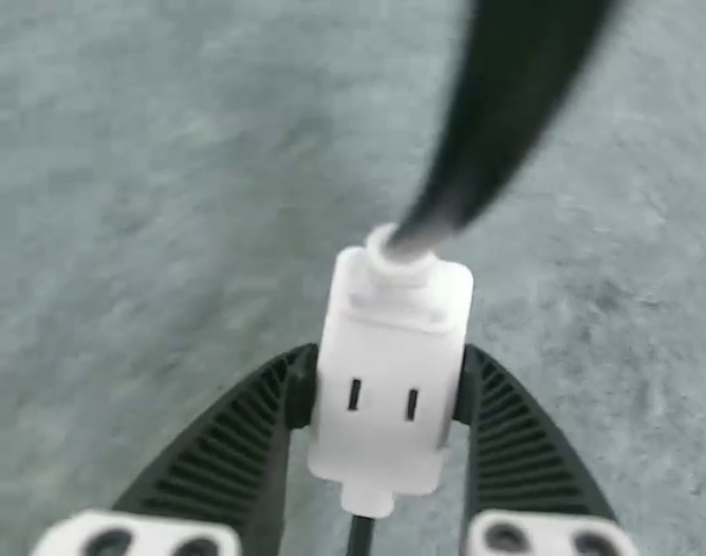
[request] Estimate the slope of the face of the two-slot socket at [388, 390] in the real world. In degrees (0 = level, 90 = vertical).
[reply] 26°
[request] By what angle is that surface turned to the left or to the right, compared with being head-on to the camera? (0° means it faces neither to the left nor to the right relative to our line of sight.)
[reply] Left by 6°
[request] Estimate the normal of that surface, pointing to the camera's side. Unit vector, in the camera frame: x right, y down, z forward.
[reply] (-0.18, 0.00, -0.98)
